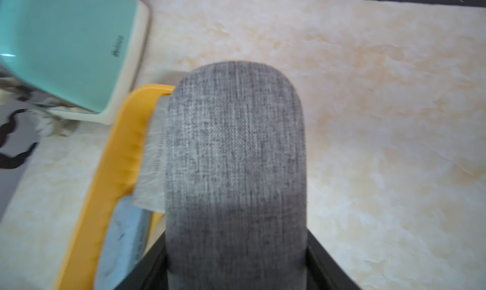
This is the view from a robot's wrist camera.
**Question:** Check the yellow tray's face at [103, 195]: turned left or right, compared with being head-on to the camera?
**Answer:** Right.

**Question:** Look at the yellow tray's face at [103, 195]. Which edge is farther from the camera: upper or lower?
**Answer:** Lower.

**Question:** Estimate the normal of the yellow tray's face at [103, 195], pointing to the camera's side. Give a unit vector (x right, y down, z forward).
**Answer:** (0.91, 0.17, -0.37)

